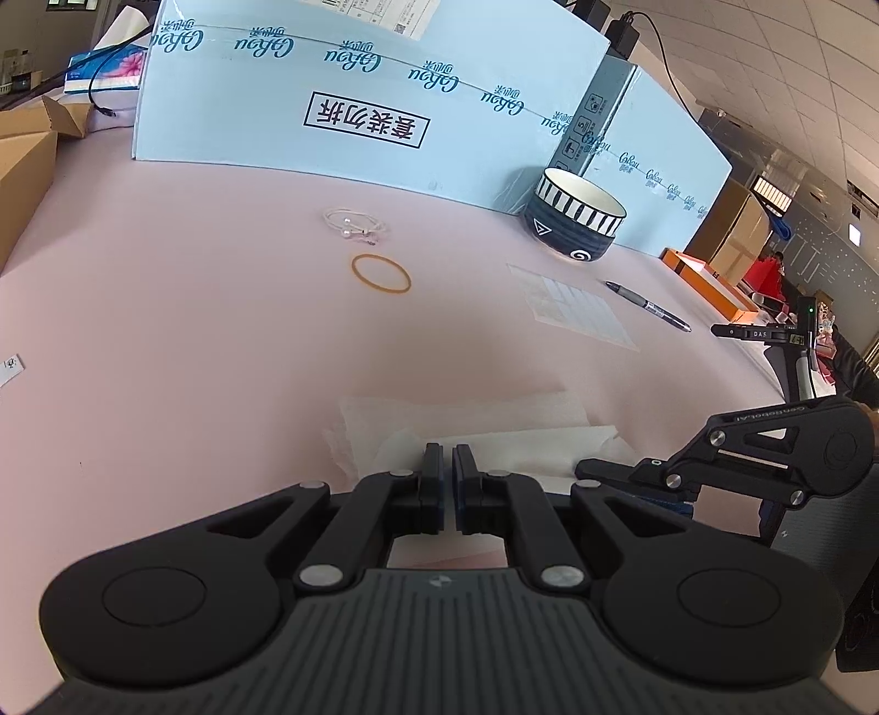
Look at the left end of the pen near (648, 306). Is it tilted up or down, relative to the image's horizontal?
up
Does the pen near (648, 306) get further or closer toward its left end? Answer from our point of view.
closer
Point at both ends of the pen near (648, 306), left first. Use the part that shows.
(605, 282) and (691, 330)
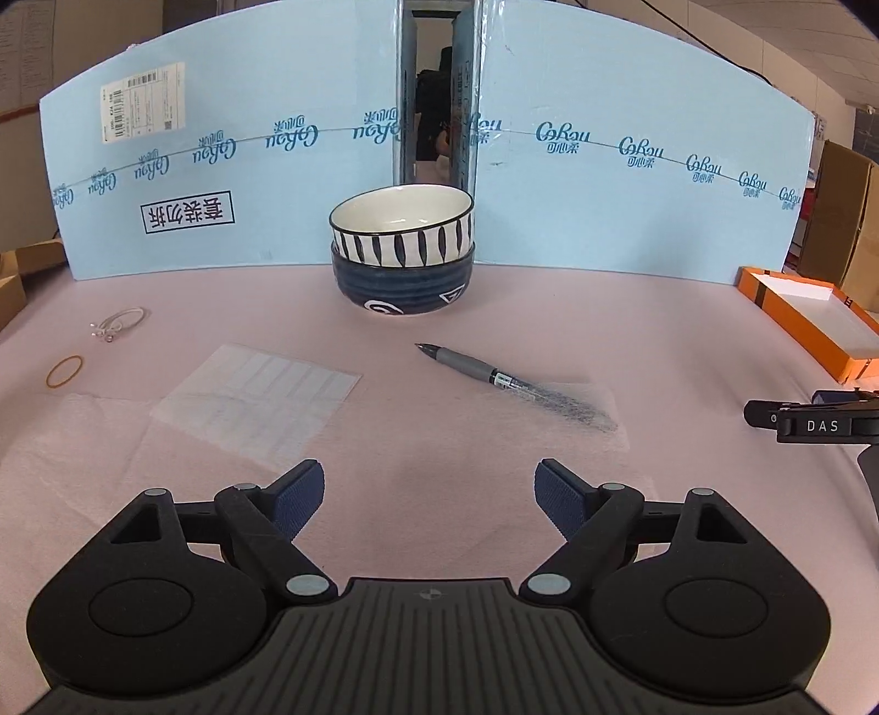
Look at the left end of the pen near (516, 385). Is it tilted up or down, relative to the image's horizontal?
up
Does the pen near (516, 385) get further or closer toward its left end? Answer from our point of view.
further
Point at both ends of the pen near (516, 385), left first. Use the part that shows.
(415, 344) and (615, 426)
